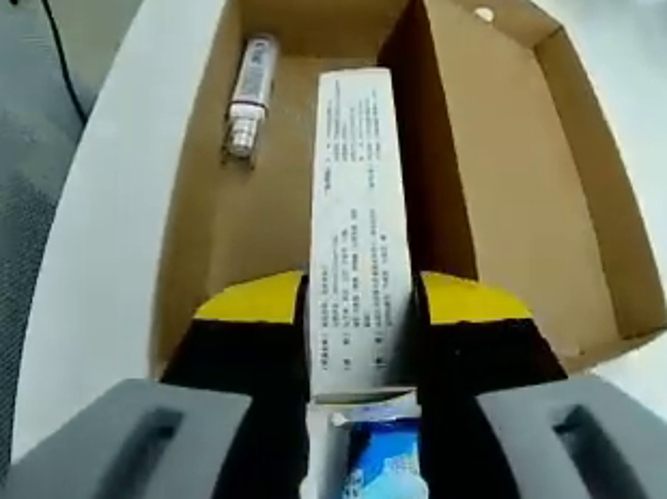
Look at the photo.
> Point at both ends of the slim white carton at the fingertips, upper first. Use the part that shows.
(361,69) and (355,405)
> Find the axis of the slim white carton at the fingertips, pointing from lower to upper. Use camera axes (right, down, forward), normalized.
(0.05, -0.88, 0.47)
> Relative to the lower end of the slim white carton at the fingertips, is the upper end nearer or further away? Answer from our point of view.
further away
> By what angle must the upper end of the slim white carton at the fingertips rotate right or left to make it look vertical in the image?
turn it 1° left
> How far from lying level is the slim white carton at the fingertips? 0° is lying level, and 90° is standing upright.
7°
